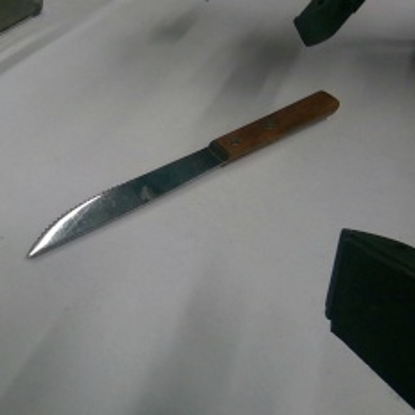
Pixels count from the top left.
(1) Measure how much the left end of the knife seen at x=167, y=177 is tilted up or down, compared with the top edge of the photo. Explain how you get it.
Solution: Ends: left x=23, y=246; right x=335, y=97
Result: down by 26 degrees
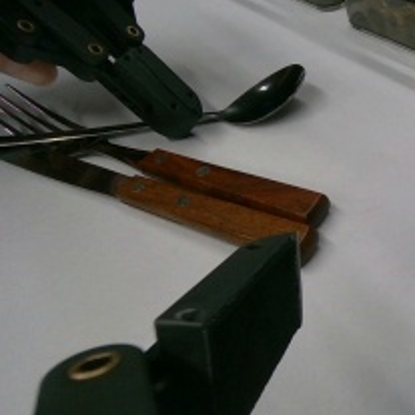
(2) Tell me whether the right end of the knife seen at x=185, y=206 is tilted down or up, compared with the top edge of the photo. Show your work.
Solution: Ends: right x=317, y=243; left x=5, y=155
Result: down
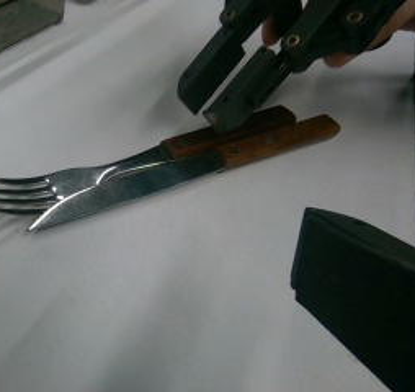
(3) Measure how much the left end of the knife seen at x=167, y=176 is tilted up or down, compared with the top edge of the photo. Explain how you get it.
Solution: Ends: left x=25, y=221; right x=337, y=121
Result: down by 18 degrees
